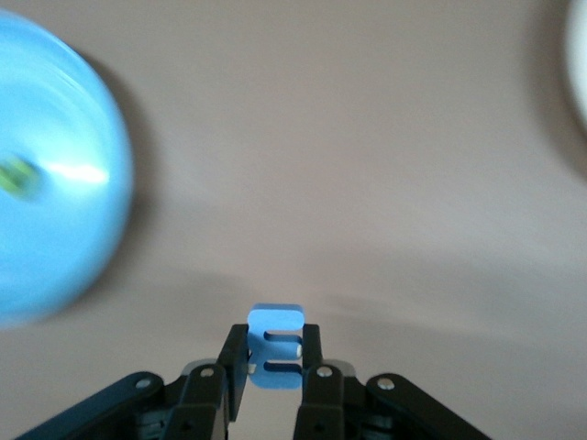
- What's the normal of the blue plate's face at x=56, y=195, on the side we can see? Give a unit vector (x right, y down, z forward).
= x=-0.12, y=-0.01, z=-0.99
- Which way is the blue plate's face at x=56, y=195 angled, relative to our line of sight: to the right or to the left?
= Left.
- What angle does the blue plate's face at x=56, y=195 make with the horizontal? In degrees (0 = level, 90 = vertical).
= 5°.
